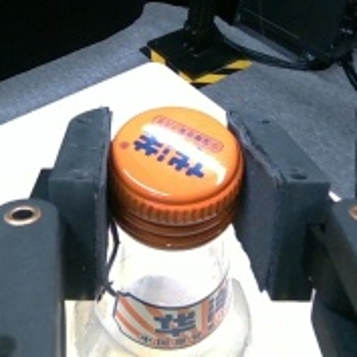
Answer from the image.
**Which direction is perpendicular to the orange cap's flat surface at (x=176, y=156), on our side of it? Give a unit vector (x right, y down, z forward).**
(0.08, -0.62, -0.78)

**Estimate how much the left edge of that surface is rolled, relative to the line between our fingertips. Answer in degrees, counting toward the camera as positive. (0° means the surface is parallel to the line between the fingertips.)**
0

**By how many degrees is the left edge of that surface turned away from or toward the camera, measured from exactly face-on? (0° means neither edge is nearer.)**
6 degrees toward

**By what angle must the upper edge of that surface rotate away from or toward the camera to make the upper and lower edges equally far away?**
Turn it 42 degrees toward the camera

